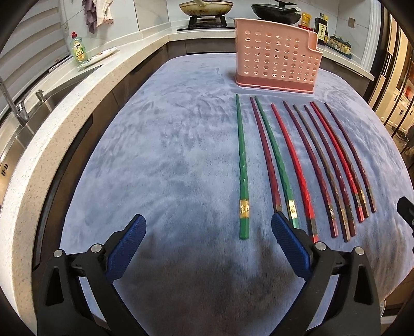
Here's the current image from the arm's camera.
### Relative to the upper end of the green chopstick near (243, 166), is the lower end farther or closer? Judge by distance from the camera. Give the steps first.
Ends: lower (244, 239); upper (236, 94)
Axis, upper to lower (right, down, forward): (-0.09, 0.83, -0.55)
Result: Closer.

